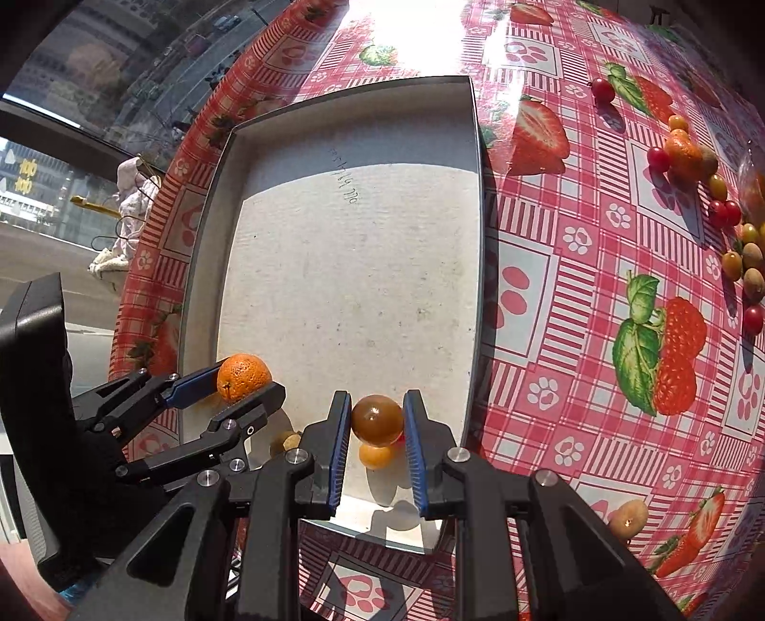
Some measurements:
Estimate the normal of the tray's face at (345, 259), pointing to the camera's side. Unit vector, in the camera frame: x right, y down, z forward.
x=-0.31, y=-0.13, z=-0.94

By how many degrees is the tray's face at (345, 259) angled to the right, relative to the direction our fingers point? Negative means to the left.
-20

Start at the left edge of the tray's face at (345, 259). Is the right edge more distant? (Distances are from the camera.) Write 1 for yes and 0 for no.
0

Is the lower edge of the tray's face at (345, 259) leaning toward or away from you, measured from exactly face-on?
Toward

